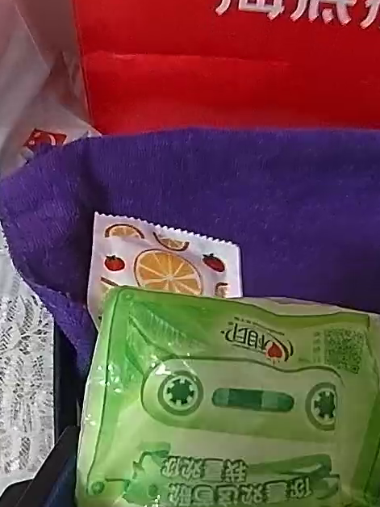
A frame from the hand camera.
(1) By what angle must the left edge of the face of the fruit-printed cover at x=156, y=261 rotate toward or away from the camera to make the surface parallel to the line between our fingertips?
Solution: turn it away from the camera by 29 deg
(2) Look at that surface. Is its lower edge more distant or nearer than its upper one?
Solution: nearer
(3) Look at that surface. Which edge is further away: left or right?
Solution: right
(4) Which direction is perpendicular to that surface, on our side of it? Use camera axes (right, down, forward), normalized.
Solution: (0.42, -0.62, -0.66)
